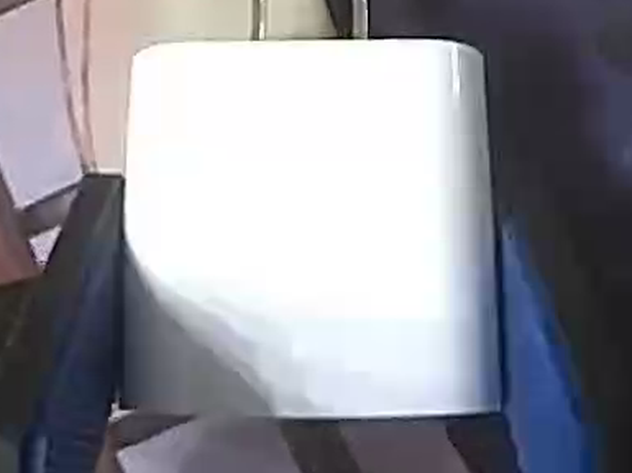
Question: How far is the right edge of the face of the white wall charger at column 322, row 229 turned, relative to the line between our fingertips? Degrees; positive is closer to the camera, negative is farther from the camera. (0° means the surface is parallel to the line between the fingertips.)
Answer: 4

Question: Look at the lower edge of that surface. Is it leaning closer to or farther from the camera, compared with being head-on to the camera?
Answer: Closer to the camera.

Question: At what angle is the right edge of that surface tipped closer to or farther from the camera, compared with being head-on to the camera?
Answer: Closer to the camera by 3°.

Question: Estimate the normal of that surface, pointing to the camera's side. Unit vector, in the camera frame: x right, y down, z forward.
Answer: (-0.05, -0.19, -0.98)

